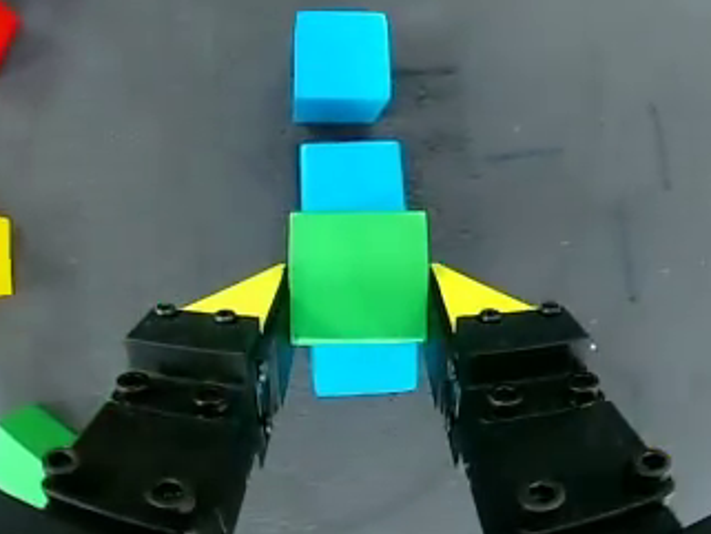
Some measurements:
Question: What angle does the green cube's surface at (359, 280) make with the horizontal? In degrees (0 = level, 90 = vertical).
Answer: 7°

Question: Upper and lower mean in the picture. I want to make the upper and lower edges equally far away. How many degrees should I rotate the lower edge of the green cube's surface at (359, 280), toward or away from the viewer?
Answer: turn it toward the viewer by 4°

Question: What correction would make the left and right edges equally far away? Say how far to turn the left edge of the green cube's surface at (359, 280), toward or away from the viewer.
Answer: 0°

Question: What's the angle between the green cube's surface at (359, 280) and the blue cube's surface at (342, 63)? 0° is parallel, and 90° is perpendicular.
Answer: 7°

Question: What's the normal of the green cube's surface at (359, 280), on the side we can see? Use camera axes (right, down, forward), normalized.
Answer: x=-0.01, y=0.05, z=-1.00

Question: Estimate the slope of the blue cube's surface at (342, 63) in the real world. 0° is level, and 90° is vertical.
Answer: 1°

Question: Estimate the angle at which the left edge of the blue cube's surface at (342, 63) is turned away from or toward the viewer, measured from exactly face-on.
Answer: toward the viewer by 5°

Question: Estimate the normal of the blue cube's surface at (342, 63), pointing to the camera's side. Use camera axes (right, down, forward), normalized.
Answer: x=0.11, y=0.06, z=-0.99

